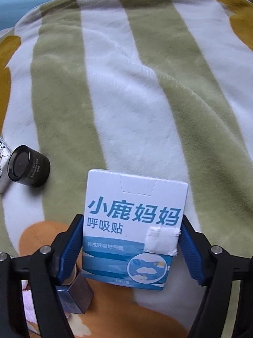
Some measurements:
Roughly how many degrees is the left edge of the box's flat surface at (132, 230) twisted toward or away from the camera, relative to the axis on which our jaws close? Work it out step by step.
Normal (right, down, forward): [-0.12, -0.05, -0.99]
Line between the fingertips: [1.00, 0.00, -0.02]
Result: 6 degrees away

